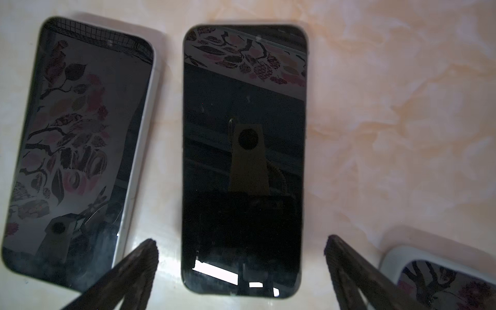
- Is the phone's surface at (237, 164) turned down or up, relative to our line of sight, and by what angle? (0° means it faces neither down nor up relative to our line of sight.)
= 7° down
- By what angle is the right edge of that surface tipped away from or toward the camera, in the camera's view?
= 3° toward
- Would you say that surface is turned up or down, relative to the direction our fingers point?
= up
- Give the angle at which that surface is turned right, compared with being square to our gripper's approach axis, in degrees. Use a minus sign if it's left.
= -3
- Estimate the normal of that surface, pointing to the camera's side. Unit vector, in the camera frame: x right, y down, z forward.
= [0.00, 0.08, -1.00]
